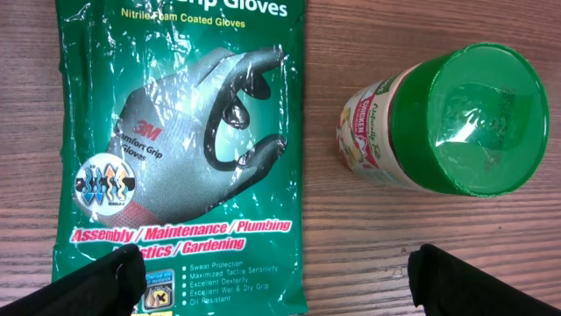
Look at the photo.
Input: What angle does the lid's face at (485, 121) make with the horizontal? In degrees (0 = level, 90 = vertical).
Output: 2°
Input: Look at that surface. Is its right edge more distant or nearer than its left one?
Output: More distant
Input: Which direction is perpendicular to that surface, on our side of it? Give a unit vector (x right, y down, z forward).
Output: [0.22, 0.00, -0.98]
